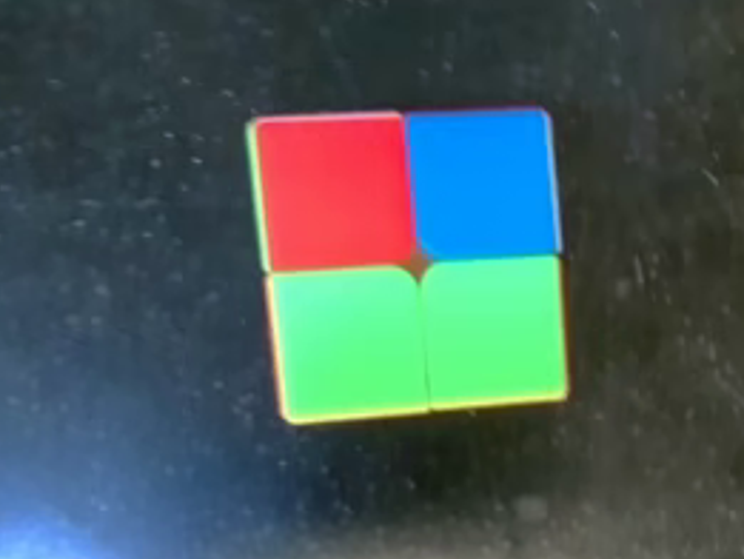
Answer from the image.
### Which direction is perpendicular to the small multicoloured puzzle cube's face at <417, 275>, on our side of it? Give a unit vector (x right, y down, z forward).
x=0.02, y=-0.12, z=-0.99

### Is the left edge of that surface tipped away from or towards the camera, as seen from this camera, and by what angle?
4 degrees towards.

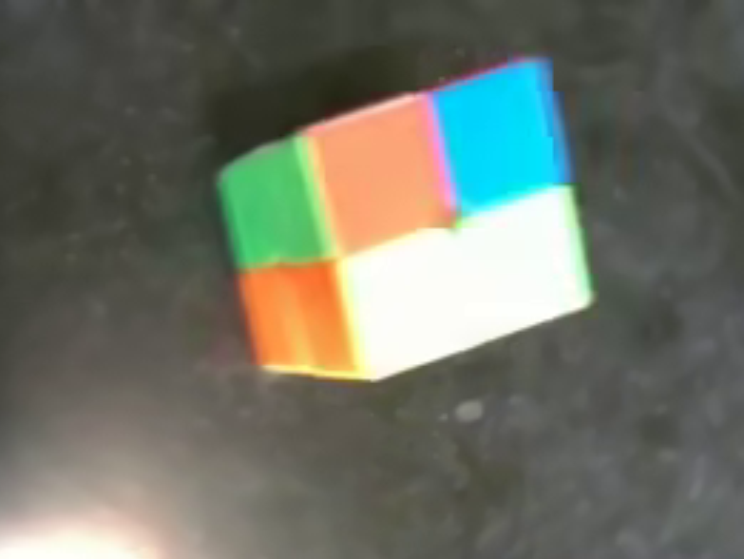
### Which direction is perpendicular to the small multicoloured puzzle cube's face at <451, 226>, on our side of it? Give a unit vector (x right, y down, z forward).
x=0.47, y=-0.06, z=-0.88

